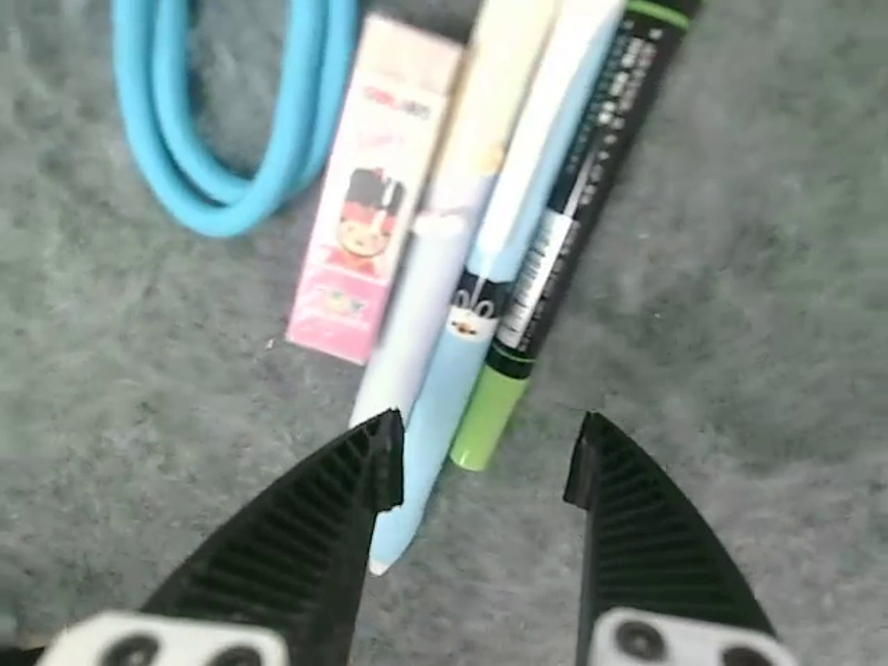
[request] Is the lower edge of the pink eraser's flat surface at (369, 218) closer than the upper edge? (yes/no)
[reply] No
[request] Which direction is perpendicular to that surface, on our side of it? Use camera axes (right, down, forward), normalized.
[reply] (-0.02, 0.37, -0.93)
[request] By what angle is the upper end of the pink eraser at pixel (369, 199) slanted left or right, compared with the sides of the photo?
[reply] 16 deg right
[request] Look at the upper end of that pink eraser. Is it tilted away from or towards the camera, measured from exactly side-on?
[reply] Towards
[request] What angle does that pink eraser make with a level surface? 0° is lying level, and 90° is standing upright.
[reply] 2 deg
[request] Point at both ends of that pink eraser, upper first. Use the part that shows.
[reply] (419, 29) and (324, 355)
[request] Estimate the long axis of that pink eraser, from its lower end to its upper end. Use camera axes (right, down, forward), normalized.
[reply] (0.32, -0.88, -0.35)
